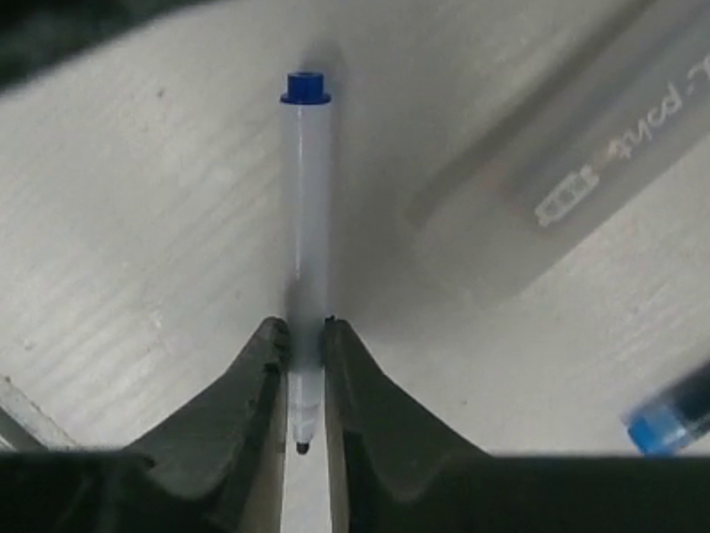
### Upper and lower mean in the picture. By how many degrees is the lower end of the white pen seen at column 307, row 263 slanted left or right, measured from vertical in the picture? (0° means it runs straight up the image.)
0°.

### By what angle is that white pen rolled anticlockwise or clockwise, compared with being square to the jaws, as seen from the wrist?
0°.

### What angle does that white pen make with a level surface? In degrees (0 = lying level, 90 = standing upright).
1°.

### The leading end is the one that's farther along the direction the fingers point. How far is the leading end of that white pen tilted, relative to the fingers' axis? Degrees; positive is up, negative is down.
62

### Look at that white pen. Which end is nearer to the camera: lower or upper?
Upper.

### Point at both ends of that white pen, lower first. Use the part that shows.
column 305, row 453 and column 308, row 73

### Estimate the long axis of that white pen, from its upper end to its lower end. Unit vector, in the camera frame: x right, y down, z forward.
x=-0.03, y=0.91, z=0.41

